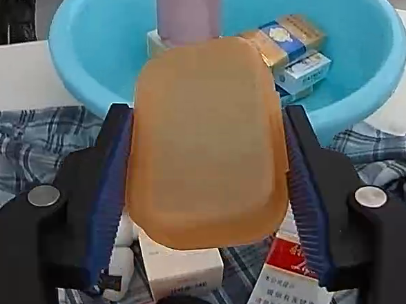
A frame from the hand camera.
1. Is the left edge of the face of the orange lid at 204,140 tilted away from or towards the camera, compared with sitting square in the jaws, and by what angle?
away by 11°
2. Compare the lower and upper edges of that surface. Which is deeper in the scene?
upper
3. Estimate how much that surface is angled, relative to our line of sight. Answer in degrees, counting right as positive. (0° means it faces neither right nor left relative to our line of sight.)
-12
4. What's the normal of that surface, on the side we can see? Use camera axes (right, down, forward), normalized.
[-0.19, -0.38, -0.91]
